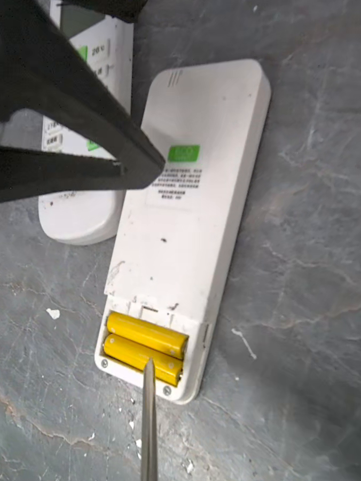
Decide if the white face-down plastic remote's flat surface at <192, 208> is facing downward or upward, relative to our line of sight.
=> Up
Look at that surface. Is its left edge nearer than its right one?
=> No
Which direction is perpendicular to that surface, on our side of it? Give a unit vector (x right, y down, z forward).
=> [-0.45, -0.23, -0.86]
